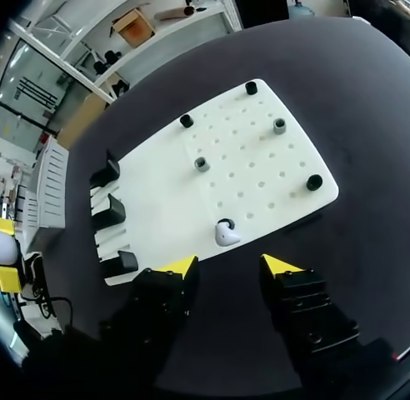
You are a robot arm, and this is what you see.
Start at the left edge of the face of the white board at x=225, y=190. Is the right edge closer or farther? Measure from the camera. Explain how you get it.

Normal (right, down, forward): (-0.40, -0.18, -0.90)
Result: closer

